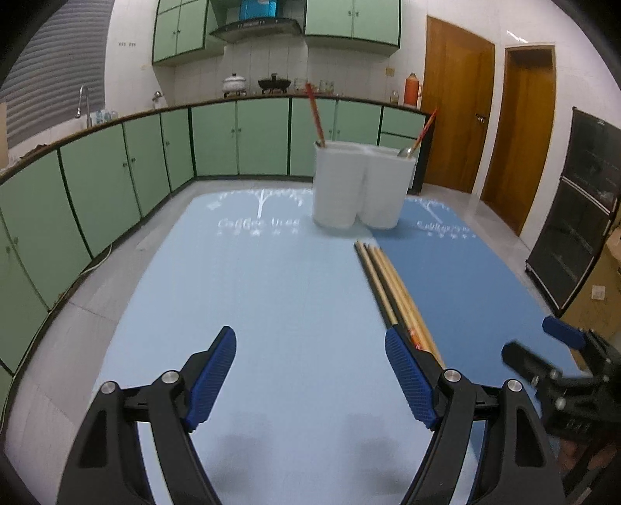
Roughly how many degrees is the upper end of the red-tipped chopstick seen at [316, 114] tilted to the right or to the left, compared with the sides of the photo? 14° to the left.
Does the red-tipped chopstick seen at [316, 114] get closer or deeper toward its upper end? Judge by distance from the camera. Closer.
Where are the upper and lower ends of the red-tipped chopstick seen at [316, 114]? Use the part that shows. [307, 82] and [324, 147]
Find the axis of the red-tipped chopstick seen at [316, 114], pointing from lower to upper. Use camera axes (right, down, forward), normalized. (-0.22, -0.51, -0.83)
